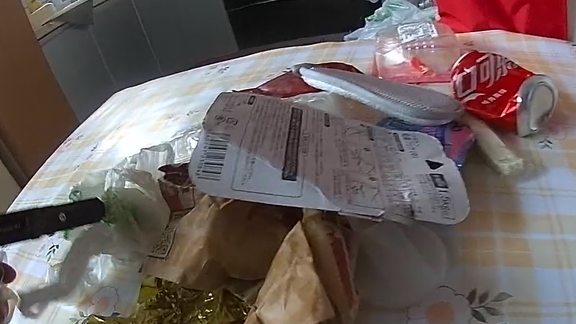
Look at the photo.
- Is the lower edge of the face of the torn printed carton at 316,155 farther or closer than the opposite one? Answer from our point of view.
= Closer.
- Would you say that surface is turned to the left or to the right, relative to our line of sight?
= Right.
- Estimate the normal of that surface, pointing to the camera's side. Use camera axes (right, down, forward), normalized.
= x=0.25, y=-0.78, z=-0.57
